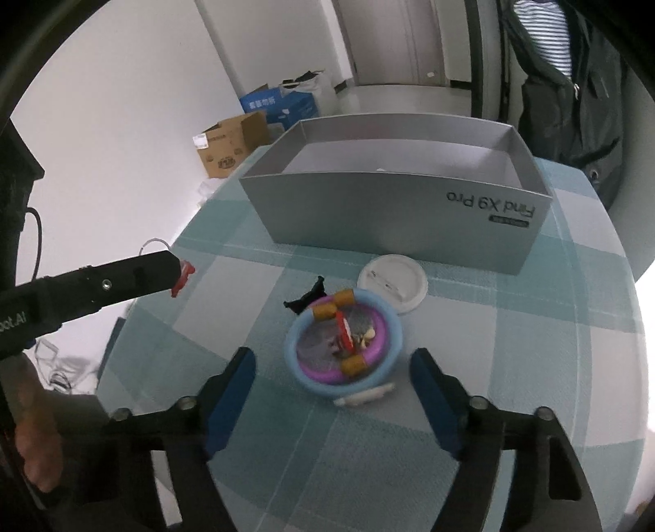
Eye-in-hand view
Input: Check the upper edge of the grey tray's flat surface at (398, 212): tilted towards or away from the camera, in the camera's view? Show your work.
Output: Normal (right, down, forward): (-0.34, 0.77, -0.53)
Result: Towards.
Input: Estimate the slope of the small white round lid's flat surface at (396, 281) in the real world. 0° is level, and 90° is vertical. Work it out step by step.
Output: Normal (right, down, forward): (-0.26, -0.55, -0.79)
Up: (-0.24, -0.60, -0.76)
Result: 4 degrees.
